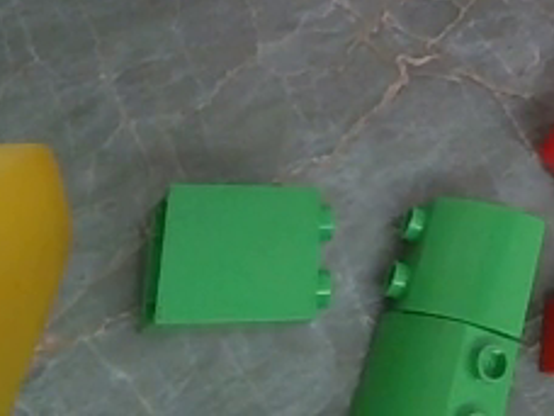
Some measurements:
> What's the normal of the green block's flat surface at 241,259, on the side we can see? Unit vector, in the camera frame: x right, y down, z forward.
(0.19, -0.13, -0.97)
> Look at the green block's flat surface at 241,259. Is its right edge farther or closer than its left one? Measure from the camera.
Farther
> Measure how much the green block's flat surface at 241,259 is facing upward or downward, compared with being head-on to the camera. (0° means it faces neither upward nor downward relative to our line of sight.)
Up by 5 deg
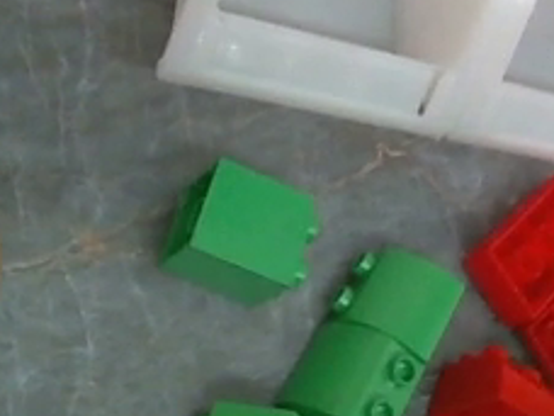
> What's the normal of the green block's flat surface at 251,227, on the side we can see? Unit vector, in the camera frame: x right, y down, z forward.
(0.38, -0.24, -0.89)
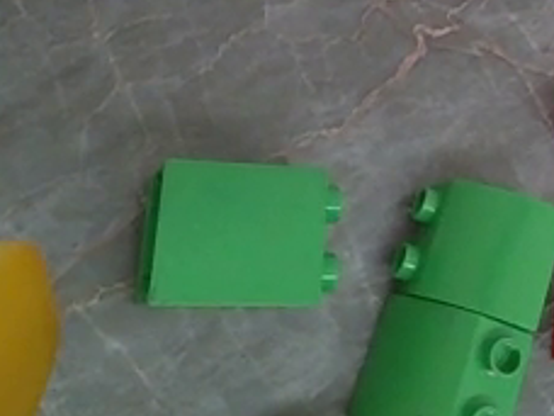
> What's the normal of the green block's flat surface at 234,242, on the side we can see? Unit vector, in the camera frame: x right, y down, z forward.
(0.19, -0.05, -0.98)
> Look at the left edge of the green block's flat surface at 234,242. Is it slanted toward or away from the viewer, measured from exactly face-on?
Toward
